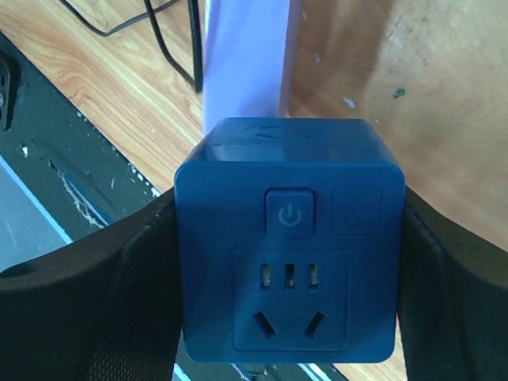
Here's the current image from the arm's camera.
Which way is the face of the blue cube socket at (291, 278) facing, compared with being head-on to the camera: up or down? down
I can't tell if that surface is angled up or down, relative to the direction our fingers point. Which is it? up
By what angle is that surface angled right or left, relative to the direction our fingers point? 0°
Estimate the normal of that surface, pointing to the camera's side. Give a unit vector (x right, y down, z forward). (-0.13, 0.31, -0.94)
